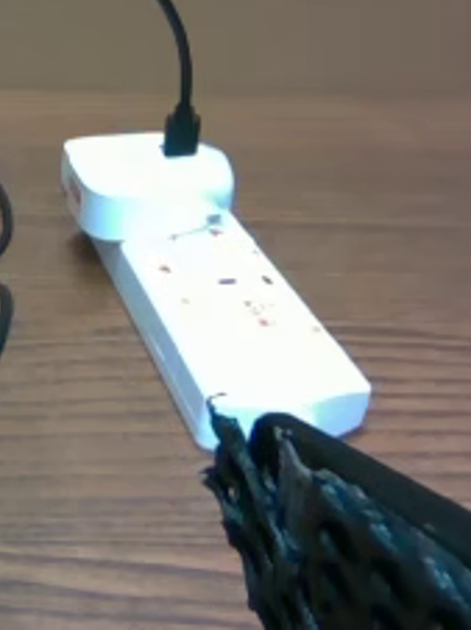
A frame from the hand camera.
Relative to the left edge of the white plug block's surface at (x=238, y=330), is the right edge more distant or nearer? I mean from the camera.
More distant.
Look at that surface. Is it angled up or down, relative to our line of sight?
Up.
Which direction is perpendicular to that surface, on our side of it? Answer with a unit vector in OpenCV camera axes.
x=0.14, y=-0.77, z=-0.62
